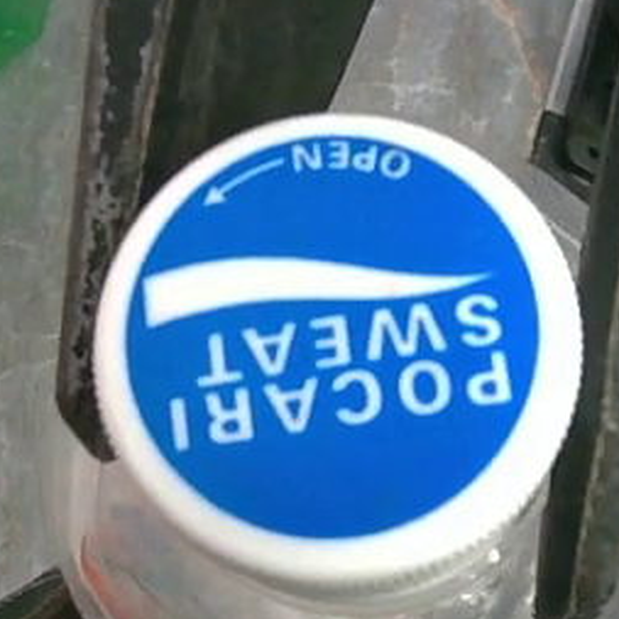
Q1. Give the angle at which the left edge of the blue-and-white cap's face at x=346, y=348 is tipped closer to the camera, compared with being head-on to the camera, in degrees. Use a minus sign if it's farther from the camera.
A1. -6

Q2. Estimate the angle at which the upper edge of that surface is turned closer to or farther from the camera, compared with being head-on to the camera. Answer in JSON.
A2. {"direction": "farther", "degrees": 19}

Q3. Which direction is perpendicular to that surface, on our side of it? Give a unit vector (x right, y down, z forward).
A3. (-0.14, -0.35, -0.93)

